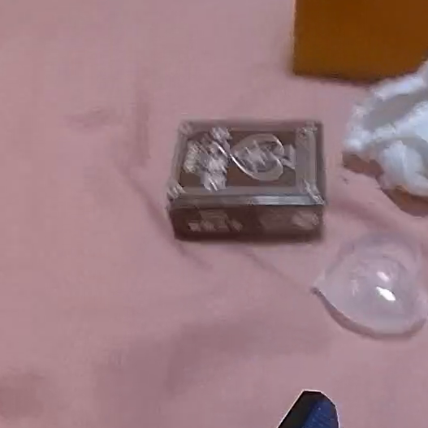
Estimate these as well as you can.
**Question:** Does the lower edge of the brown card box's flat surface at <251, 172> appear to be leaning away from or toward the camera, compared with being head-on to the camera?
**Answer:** Toward

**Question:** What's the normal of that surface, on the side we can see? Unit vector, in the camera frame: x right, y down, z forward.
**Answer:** (-0.11, -0.60, -0.79)

